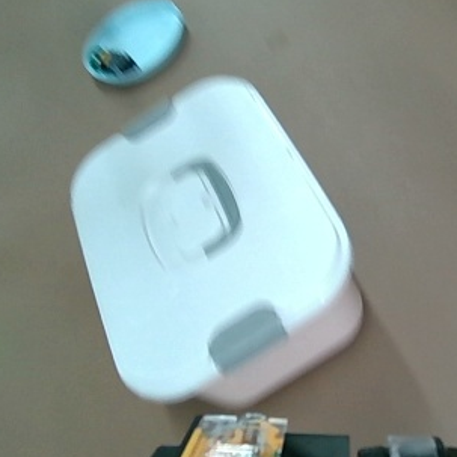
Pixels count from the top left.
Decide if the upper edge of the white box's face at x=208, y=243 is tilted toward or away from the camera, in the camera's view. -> away
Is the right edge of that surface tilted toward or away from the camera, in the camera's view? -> toward
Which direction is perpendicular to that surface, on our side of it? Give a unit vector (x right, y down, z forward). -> x=-0.45, y=-0.49, z=-0.75
